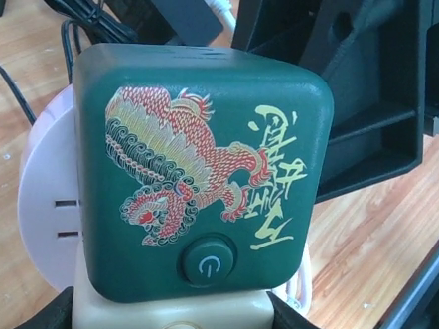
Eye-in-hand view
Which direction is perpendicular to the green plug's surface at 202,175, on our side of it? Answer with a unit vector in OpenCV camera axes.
(0.25, 0.23, -0.94)
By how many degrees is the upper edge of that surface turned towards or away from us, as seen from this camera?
15° towards us.
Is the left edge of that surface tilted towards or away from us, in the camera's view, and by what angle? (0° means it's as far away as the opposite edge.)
13° towards us.
